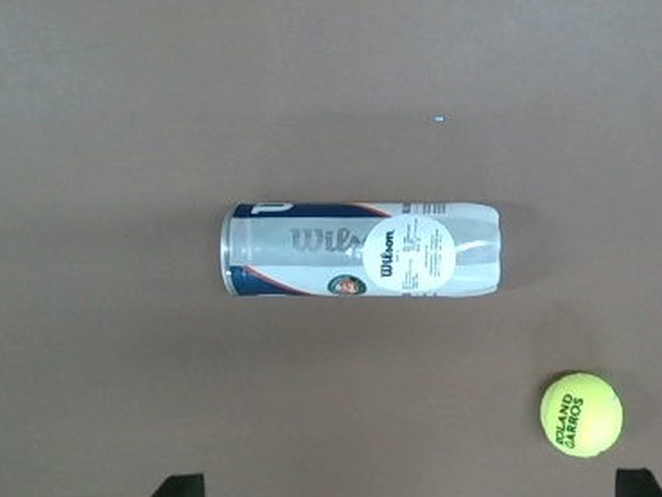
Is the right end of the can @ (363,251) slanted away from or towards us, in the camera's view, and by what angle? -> Towards by 7 degrees.
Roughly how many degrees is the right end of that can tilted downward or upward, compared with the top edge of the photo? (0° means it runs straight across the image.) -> 0 degrees.
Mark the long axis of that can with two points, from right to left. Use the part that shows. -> (499,251) and (221,251)
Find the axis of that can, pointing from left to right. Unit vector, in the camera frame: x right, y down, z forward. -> x=0.99, y=0.00, z=-0.17
